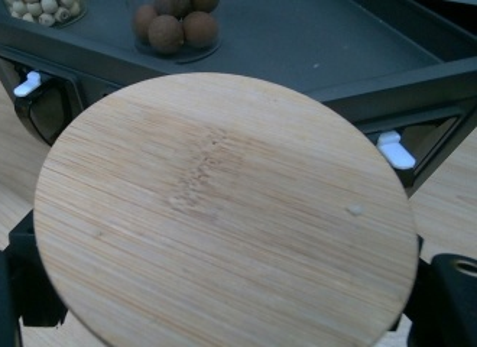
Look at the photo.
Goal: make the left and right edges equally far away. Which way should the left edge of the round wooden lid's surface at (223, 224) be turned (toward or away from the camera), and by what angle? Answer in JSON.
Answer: {"turn": "away", "degrees": 8}
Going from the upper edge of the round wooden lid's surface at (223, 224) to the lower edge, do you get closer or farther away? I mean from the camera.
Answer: Closer
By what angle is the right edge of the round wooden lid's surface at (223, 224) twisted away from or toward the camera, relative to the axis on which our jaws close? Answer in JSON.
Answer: {"direction": "toward", "degrees": 1}
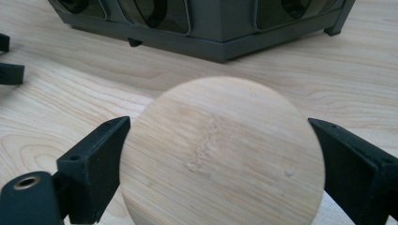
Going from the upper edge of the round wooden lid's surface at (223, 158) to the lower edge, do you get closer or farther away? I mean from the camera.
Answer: Closer
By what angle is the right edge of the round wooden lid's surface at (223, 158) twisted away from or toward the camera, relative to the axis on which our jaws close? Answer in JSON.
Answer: {"direction": "toward", "degrees": 7}
